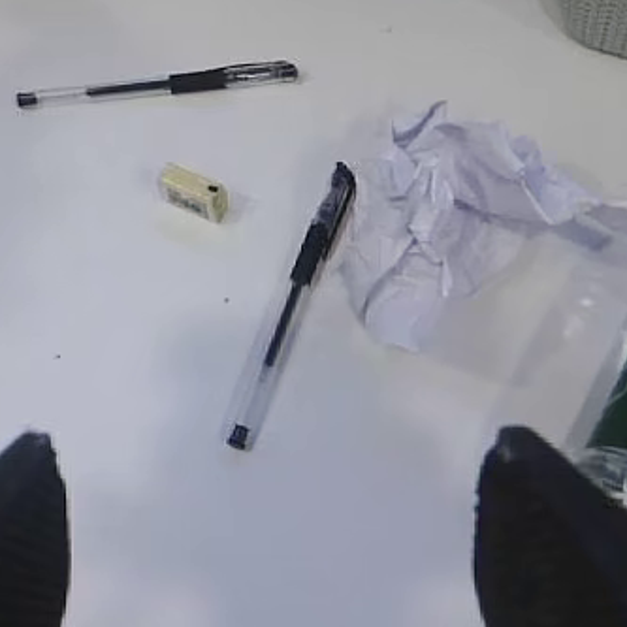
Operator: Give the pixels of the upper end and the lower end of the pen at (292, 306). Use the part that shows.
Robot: (348, 166) and (235, 448)
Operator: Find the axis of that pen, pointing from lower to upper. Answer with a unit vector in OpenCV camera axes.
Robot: (0.35, -0.89, 0.30)
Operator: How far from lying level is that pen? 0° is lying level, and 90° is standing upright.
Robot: 5 degrees.
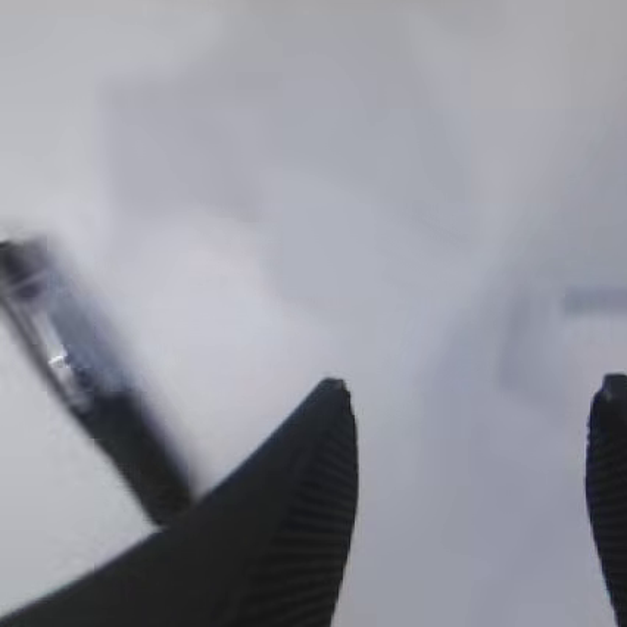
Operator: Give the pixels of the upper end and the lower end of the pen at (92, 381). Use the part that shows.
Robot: (5, 239) and (174, 517)
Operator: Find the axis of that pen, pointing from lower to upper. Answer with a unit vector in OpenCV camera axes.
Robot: (-0.45, -0.87, -0.19)
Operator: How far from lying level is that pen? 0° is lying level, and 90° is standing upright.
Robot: 0 degrees.
